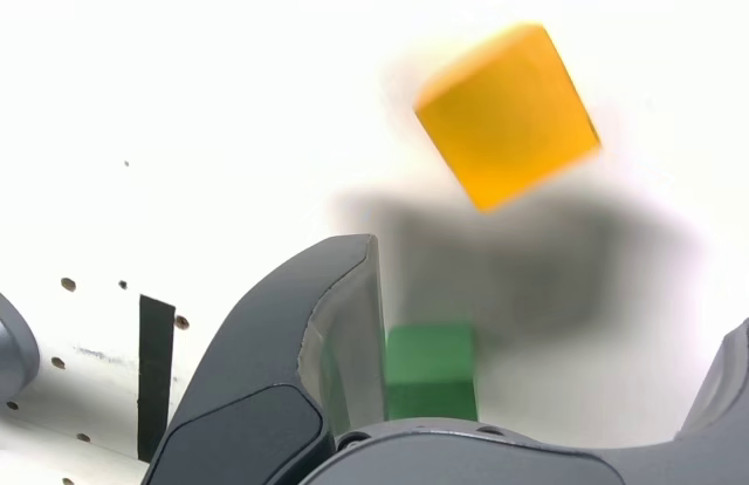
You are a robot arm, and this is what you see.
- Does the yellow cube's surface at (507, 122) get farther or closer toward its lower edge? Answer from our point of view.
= Farther
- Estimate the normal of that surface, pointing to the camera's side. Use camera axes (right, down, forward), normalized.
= x=-0.13, y=0.44, z=-0.89
